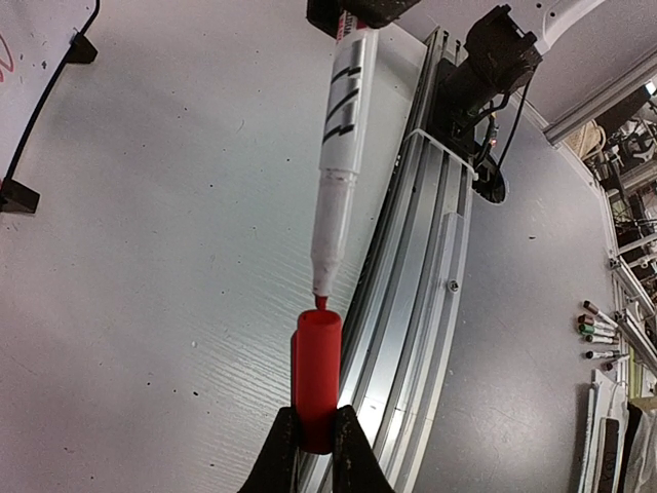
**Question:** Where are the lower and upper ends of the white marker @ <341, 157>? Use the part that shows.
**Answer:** <321, 300> and <359, 13>

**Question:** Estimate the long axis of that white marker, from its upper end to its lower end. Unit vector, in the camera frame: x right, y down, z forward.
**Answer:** x=-0.14, y=0.98, z=0.14

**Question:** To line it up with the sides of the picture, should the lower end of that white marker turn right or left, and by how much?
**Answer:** turn it right by 8 degrees

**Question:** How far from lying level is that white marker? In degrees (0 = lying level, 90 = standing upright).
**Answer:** 32 degrees

